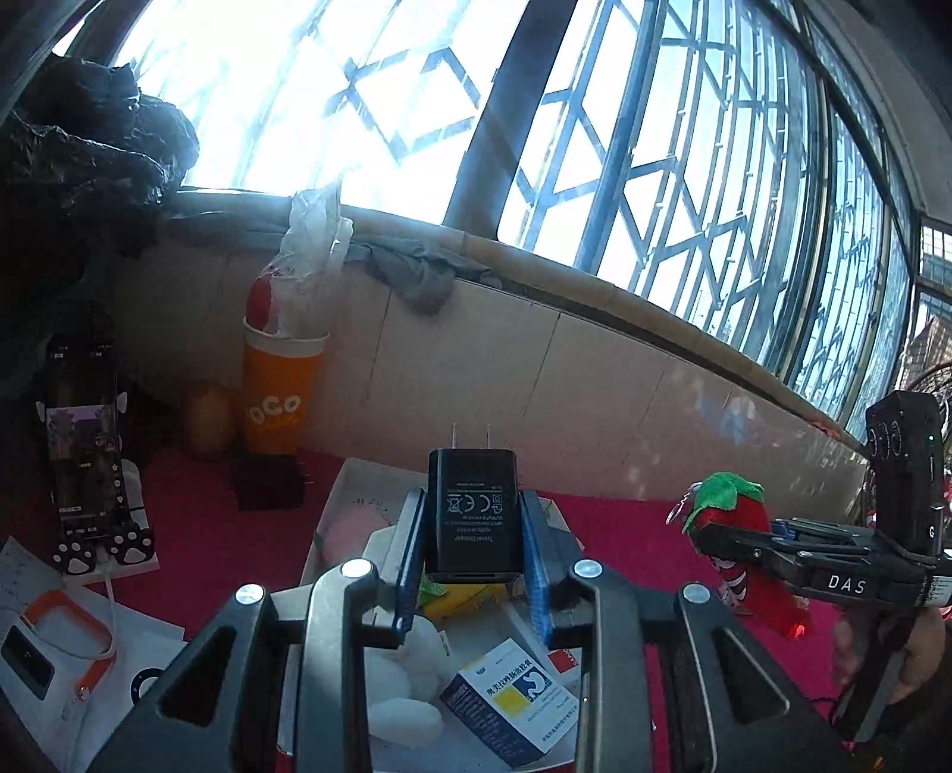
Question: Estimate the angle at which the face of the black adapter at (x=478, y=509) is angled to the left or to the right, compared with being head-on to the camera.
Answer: 6° to the right

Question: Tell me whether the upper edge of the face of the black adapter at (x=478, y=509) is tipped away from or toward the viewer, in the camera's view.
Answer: Away from the viewer

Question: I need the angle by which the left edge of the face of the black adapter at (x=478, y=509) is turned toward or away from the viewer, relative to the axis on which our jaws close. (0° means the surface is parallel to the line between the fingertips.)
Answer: 4° toward the viewer

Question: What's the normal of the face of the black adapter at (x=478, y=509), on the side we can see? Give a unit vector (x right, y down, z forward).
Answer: x=0.09, y=-0.58, z=-0.81

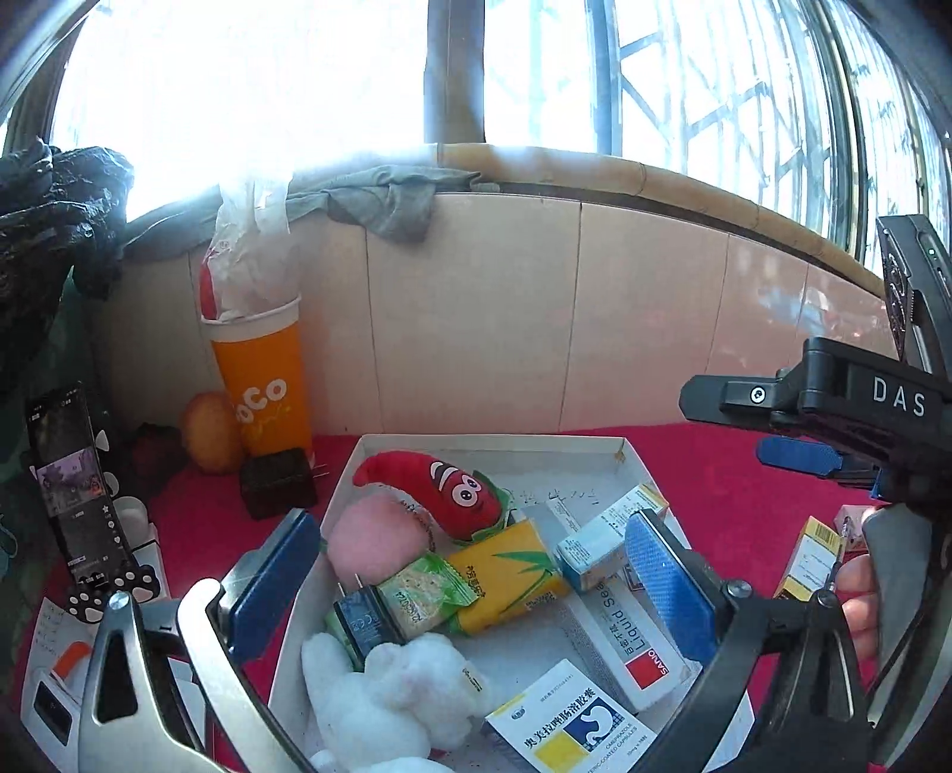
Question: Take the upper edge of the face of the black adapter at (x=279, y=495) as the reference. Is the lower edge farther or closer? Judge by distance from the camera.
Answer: Farther

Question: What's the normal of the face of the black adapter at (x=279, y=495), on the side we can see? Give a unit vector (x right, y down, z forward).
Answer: x=0.52, y=0.36, z=-0.78

